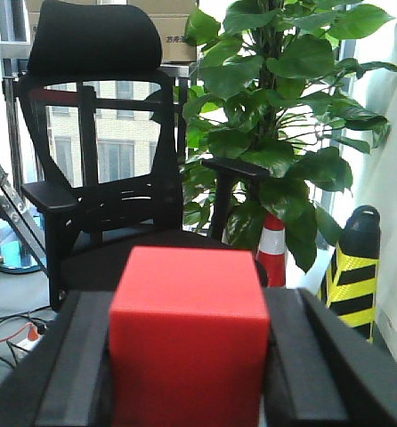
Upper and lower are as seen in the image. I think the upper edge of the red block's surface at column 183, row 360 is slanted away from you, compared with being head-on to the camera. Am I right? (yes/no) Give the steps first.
Normal (right, down, forward): (0.03, 0.39, -0.92)
Result: No
